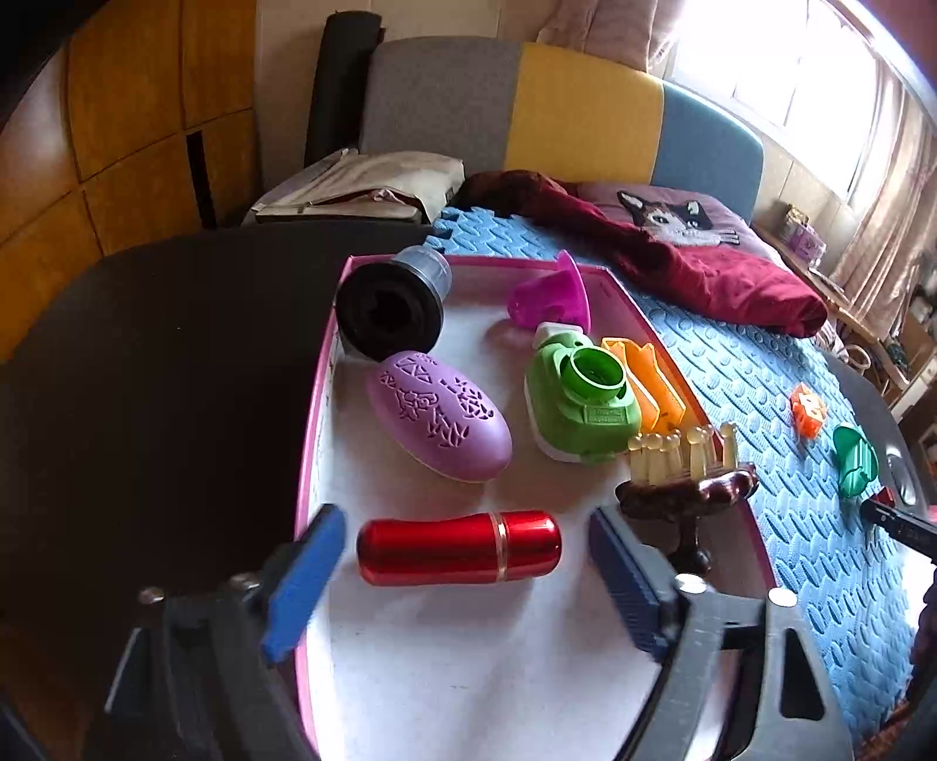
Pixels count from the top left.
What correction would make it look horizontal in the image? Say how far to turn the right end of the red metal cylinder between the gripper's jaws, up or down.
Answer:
turn it 4 deg down
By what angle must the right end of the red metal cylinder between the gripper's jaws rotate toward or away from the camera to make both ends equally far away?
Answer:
turn it 5 deg toward the camera
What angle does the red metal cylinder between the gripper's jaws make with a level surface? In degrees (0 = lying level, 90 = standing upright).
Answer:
2 deg
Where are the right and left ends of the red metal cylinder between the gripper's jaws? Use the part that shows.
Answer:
[562, 540] and [356, 554]
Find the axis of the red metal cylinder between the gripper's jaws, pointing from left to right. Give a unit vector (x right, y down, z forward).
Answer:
(0.99, -0.02, 0.13)
